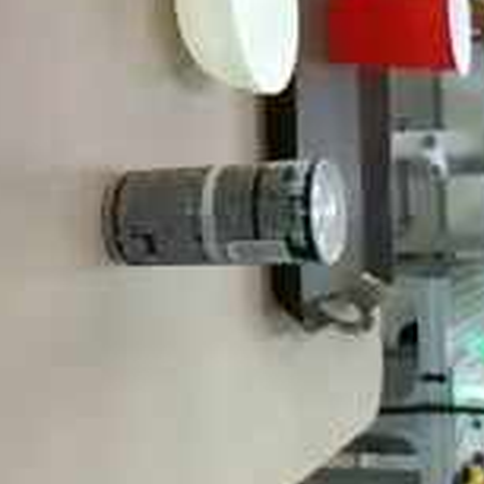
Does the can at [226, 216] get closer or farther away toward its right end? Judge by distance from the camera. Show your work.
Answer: Ends: right [345, 206]; left [107, 226]
Axis, left to right (right, down, forward): x=0.92, y=-0.07, z=-0.38
Result: Closer
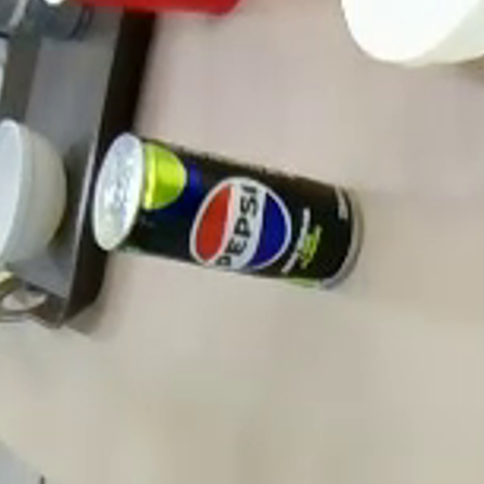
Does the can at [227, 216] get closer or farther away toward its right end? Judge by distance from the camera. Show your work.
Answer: Ends: right [358, 248]; left [95, 187]
Axis, left to right (right, down, forward): x=0.88, y=0.20, z=0.42
Result: Farther away
